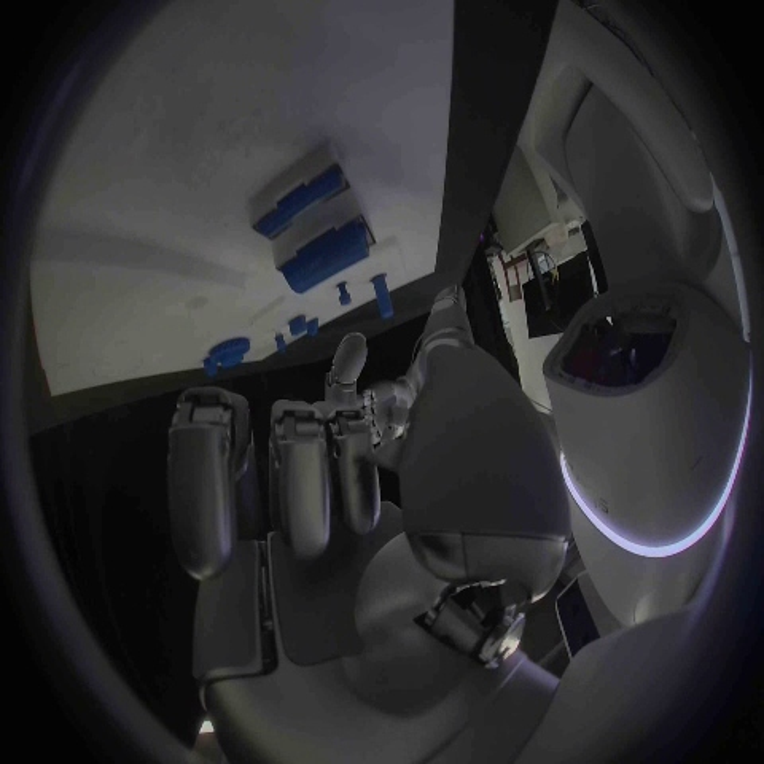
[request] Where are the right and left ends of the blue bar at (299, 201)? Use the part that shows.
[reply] (343, 174) and (258, 234)
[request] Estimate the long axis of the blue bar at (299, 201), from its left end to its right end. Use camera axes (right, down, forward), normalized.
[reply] (0.93, -0.30, -0.21)
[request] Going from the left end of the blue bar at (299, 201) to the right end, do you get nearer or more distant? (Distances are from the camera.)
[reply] Nearer
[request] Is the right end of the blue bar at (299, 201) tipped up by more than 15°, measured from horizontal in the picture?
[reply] Yes
